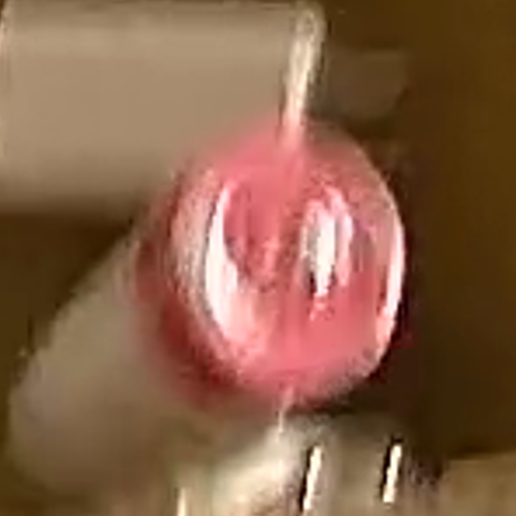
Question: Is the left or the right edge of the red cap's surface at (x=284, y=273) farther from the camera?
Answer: Right

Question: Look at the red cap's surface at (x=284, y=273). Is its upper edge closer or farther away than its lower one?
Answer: Farther away

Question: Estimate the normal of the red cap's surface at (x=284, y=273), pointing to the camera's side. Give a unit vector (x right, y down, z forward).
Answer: x=0.32, y=-0.34, z=-0.89

